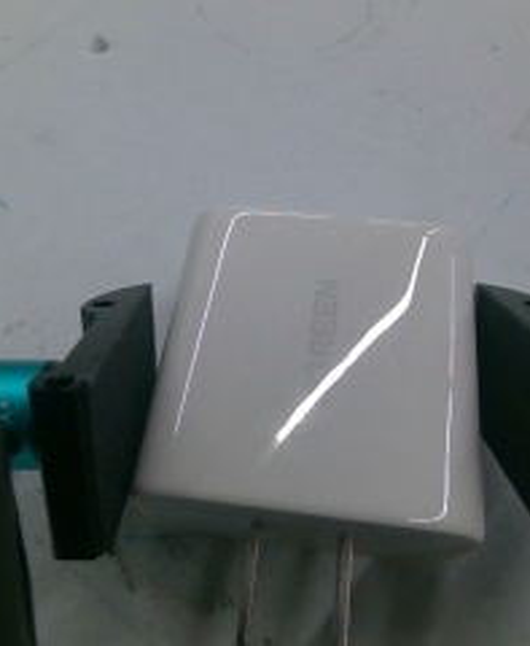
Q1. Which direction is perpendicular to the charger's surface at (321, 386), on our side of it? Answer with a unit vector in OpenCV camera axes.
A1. [-0.03, -0.43, -0.90]

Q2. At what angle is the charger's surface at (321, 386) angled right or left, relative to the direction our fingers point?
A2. Left by 3 deg

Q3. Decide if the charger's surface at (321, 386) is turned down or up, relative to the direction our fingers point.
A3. Up

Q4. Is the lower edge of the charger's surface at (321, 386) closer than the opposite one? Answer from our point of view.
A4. Yes

